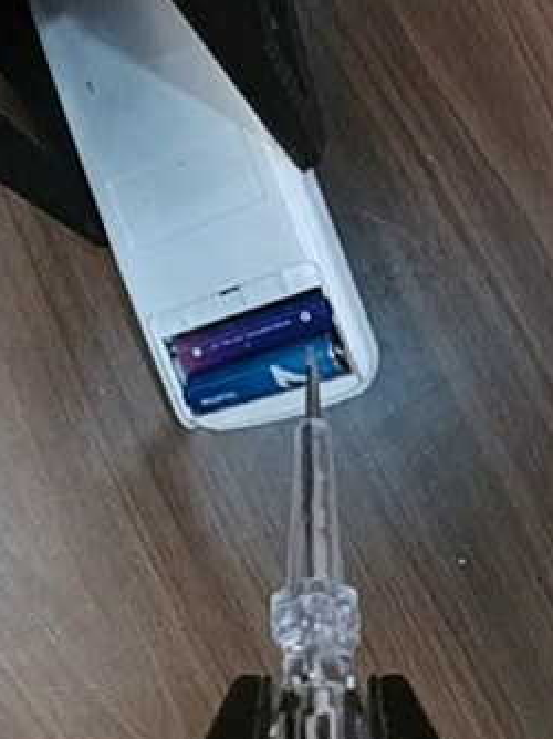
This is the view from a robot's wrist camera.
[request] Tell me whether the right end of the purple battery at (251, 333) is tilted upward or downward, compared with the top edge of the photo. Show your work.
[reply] Ends: right (329, 306); left (174, 359)
Result: upward
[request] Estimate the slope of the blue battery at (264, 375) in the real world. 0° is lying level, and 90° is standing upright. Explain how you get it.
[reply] Ends: right (341, 350); left (186, 400)
Axis, left to right (right, down, forward): x=0.86, y=-0.28, z=-0.42
Up: x=0.14, y=0.02, z=-0.99
Result: 32 degrees
